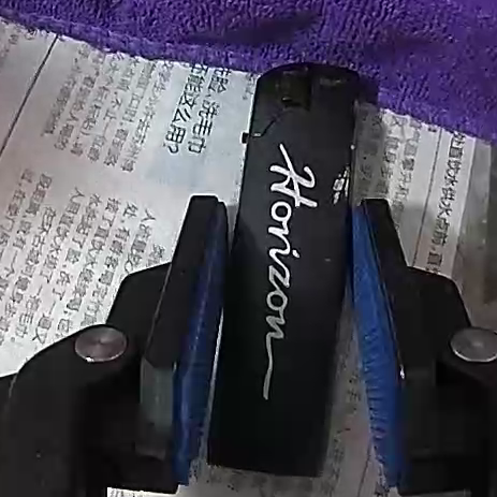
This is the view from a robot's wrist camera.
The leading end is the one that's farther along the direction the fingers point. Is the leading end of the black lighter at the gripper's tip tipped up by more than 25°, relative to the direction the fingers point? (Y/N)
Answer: Y
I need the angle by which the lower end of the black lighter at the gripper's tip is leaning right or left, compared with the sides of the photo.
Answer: Left by 7°.
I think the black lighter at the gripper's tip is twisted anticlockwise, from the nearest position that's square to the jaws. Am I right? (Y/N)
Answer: N
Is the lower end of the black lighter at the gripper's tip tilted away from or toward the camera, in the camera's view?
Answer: Toward.
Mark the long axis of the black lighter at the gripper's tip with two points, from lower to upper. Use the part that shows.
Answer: (261,472) and (312,64)
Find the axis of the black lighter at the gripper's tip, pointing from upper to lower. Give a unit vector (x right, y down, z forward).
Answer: [-0.14, 0.98, -0.17]
